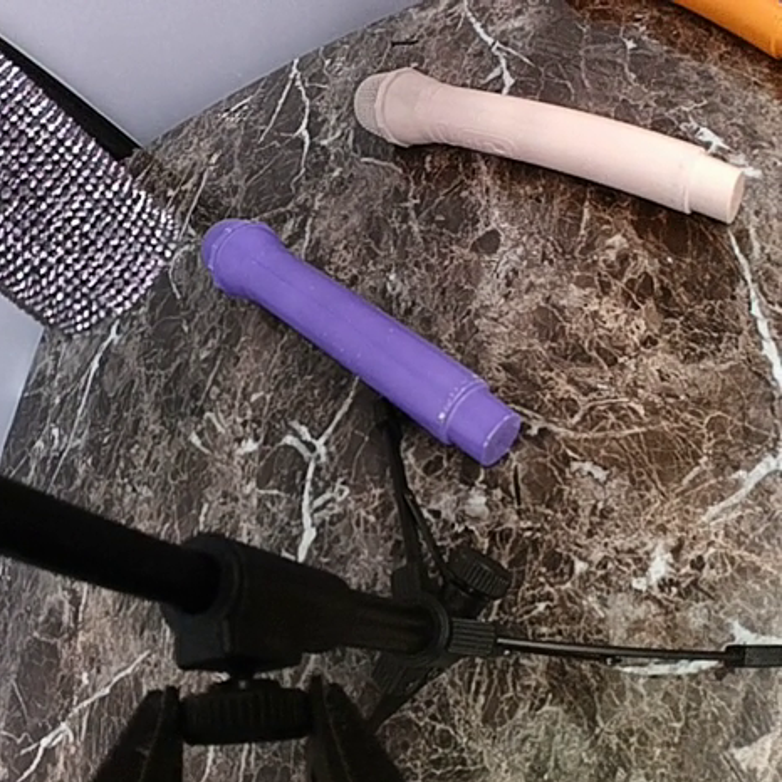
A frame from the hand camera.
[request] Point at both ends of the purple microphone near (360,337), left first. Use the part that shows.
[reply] (206,234) and (509,448)
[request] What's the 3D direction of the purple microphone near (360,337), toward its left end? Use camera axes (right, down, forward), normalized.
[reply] x=-0.66, y=-0.51, z=0.56
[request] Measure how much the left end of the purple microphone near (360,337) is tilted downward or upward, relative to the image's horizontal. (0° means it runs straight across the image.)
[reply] upward by 35°
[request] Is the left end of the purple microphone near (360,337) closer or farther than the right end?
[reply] farther
